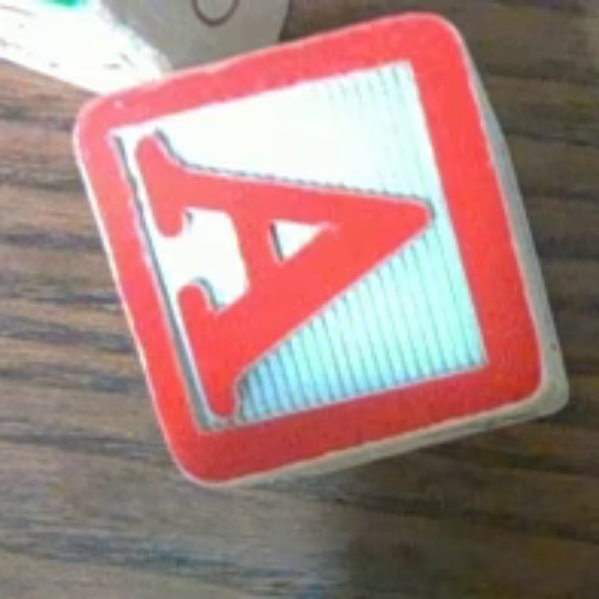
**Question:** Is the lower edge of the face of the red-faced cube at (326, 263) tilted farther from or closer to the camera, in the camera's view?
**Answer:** closer to the camera

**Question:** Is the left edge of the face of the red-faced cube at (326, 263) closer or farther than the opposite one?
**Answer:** farther

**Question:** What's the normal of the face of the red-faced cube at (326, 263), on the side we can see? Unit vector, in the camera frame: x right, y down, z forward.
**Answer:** (-0.31, -0.11, -0.95)

